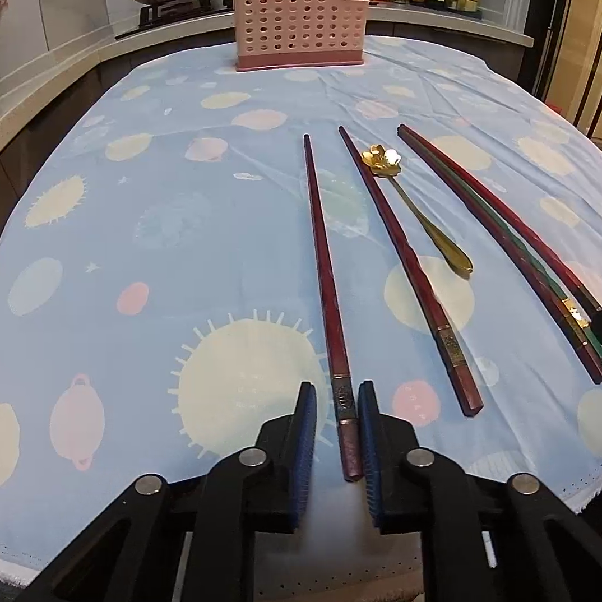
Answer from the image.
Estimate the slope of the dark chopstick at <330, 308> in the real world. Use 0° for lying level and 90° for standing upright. 0 deg
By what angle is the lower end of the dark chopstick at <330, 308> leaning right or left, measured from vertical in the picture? 8 deg right
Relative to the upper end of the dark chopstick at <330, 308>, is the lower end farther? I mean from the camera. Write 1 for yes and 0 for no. 0
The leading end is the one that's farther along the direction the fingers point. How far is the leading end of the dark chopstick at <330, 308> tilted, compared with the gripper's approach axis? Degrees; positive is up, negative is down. 38
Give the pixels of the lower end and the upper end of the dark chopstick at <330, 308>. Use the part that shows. <356, 481> and <306, 135>
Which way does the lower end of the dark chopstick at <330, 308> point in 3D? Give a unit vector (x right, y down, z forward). (0.06, 0.80, -0.60)
